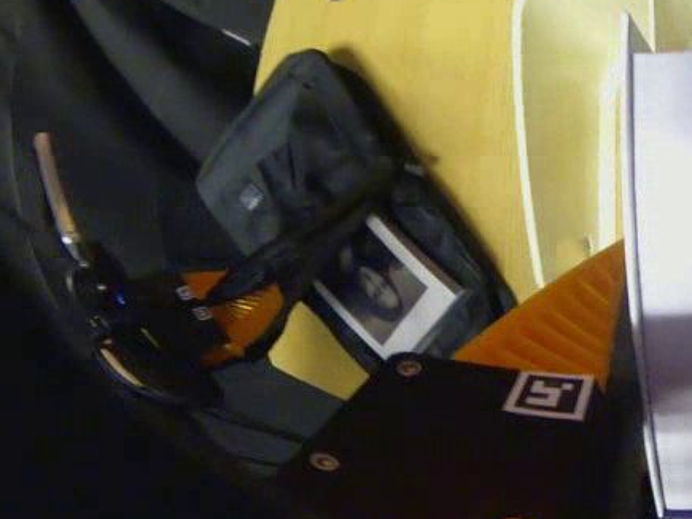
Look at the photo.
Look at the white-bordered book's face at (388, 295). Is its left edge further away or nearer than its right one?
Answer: Further away.
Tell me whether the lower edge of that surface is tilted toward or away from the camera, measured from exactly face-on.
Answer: Away from the camera.
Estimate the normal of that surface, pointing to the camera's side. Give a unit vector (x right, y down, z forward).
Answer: x=-0.72, y=0.21, z=-0.66
